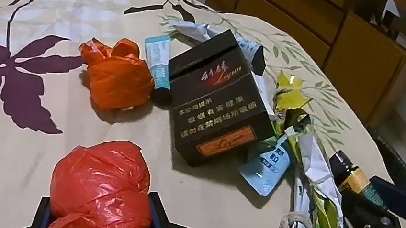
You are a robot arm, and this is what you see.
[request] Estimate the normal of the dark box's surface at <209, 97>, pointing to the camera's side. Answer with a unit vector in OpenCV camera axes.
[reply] x=-0.38, y=-0.63, z=-0.68
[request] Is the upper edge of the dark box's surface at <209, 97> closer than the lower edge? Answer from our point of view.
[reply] no
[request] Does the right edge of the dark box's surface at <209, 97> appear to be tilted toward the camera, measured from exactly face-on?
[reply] yes
